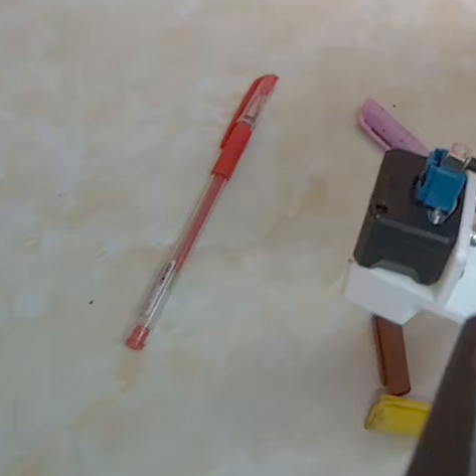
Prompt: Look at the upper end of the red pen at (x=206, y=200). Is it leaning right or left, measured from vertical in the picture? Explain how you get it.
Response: Ends: upper (x=269, y=73); lower (x=133, y=349)
Result: Right

